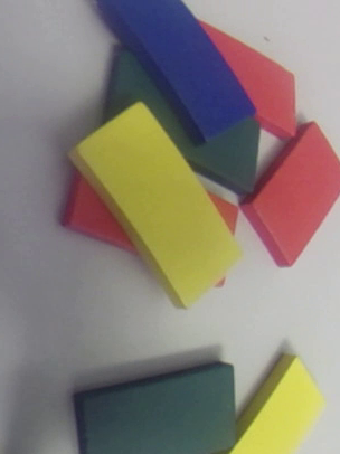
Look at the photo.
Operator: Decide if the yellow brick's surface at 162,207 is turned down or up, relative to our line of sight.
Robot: Up
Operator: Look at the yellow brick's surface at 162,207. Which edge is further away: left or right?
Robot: The right edge
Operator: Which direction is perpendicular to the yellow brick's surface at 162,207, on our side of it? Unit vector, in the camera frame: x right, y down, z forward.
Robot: x=0.49, y=-0.10, z=-0.86
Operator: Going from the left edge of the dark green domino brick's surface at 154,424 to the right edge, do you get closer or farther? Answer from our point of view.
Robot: Farther
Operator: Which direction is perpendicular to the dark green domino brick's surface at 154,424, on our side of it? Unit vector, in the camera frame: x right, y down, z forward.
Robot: x=0.49, y=-0.11, z=-0.86
